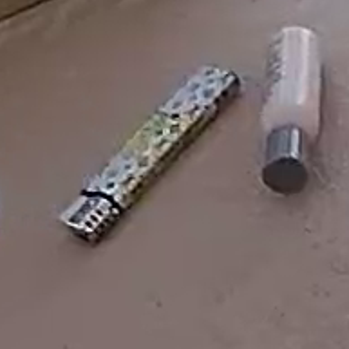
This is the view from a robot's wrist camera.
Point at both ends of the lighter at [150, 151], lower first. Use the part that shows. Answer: [72, 236] and [231, 68]
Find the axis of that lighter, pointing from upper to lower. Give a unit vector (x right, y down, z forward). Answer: (-0.67, 0.70, -0.26)
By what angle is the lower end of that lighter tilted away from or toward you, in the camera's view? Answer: 15° toward
